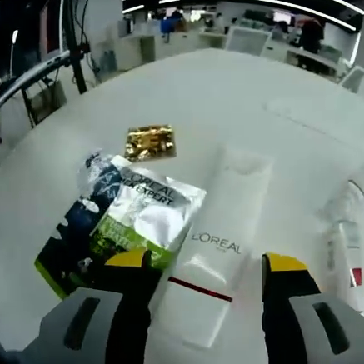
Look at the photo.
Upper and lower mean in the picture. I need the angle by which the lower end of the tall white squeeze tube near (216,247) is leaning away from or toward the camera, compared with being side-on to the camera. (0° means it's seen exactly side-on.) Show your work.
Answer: Ends: lower (177,339); upper (247,151)
Axis, upper to lower (right, down, forward): [-0.43, 0.63, -0.65]
Result: 38 deg toward
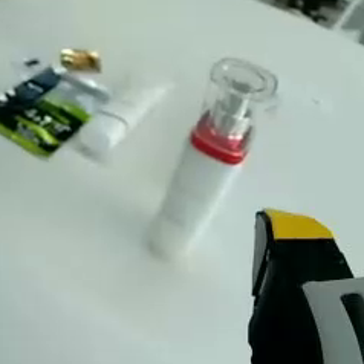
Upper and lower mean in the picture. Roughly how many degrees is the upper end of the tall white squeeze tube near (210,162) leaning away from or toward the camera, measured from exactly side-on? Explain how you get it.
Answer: Ends: upper (247,62); lower (161,257)
Axis, lower to upper (right, down, forward): [0.29, -0.72, -0.63]
Result: 38 deg toward
